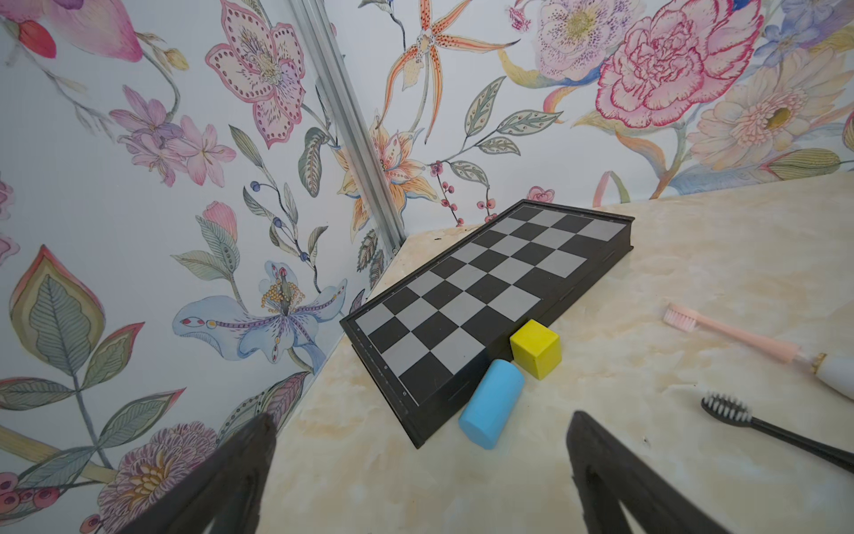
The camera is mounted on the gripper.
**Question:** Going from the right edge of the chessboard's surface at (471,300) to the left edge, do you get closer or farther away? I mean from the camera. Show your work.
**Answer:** Normal (right, down, forward): [-0.29, -0.81, -0.50]
Result: Farther away.

